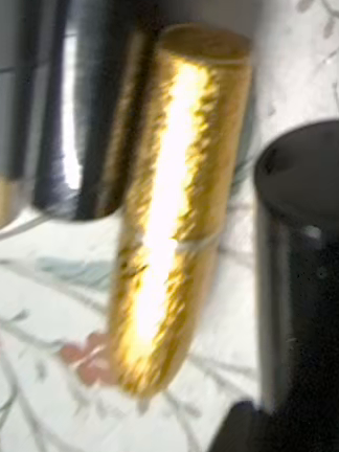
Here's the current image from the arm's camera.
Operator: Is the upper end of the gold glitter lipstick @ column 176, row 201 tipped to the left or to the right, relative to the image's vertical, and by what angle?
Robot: to the right by 12°
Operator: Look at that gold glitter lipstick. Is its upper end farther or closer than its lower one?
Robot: closer
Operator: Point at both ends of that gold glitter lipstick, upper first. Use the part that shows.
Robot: column 212, row 27 and column 136, row 396
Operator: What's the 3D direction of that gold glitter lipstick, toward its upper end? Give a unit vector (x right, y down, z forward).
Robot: x=0.15, y=-0.82, z=-0.55
